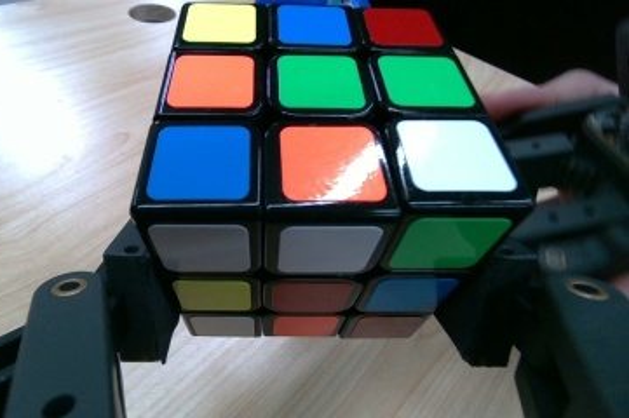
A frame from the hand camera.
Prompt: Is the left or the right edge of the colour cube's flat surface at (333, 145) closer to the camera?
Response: Left

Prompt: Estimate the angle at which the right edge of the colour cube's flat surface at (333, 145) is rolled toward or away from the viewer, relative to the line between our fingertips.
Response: 0°

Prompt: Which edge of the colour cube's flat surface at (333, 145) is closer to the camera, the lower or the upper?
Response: Lower

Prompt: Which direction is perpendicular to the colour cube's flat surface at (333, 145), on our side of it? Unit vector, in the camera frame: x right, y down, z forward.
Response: (0.13, -0.53, -0.84)

